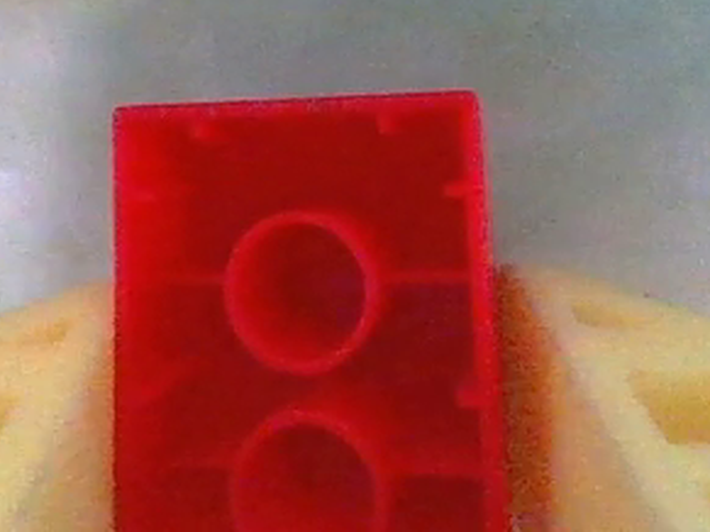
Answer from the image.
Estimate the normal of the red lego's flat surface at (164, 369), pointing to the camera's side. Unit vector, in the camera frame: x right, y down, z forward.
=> (-0.15, 0.12, -0.98)
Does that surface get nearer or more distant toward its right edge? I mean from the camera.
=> Nearer
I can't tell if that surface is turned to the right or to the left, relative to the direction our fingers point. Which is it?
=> Left
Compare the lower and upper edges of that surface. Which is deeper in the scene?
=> Lower
